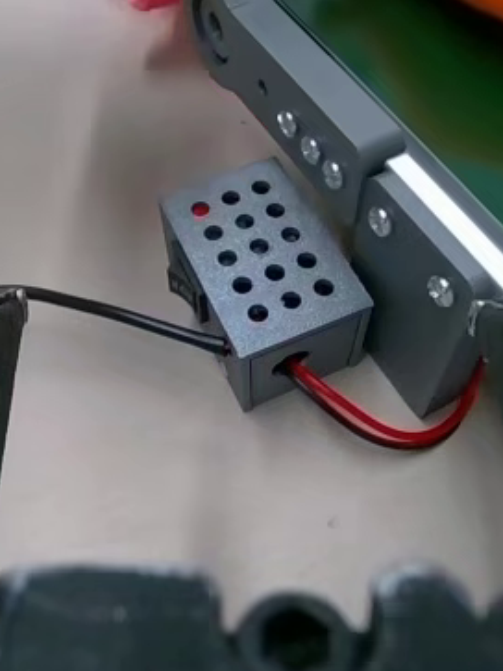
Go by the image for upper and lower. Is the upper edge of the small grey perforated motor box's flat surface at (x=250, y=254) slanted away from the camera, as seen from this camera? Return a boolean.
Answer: True
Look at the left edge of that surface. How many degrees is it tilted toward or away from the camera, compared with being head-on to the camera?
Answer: Toward the camera by 2°
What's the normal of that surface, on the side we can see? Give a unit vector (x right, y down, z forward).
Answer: (0.03, -0.49, -0.87)
